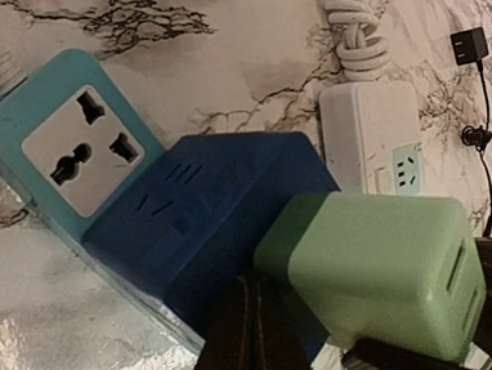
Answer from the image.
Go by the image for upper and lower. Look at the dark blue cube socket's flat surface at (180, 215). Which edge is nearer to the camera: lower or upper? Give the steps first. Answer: Normal (right, down, forward): x=-0.49, y=-0.67, z=-0.56
Result: lower
